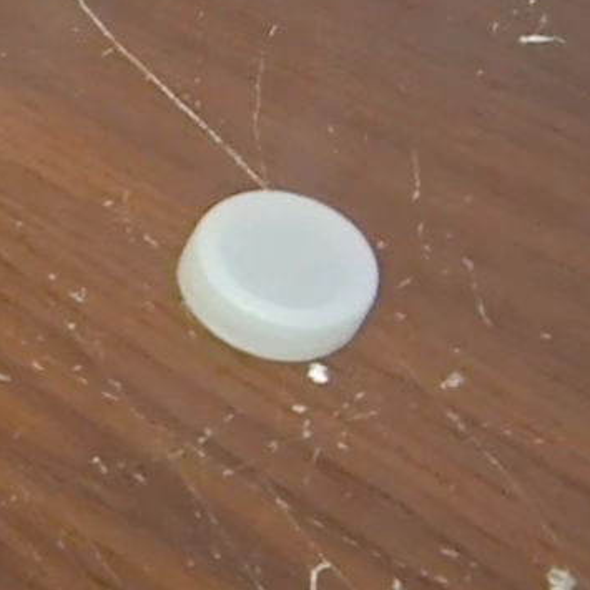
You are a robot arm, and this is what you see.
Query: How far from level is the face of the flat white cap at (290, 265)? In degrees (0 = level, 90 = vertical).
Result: 3 degrees
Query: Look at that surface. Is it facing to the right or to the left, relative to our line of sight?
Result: to the right
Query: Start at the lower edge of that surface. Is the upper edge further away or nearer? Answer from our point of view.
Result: further away
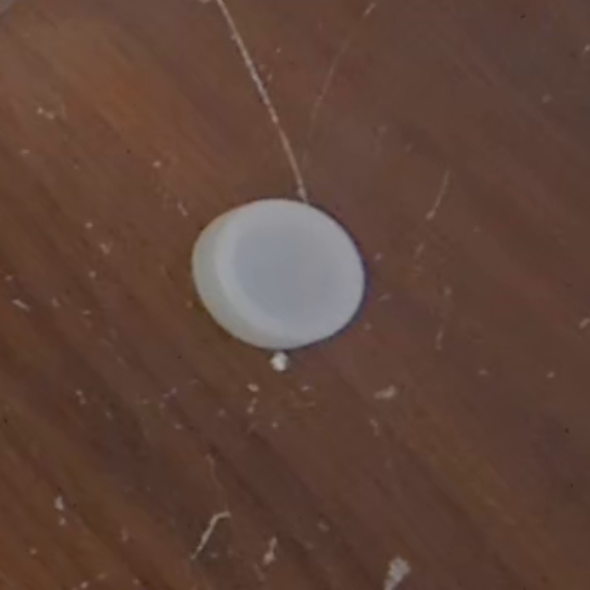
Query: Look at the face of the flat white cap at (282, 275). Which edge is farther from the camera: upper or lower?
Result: the upper edge
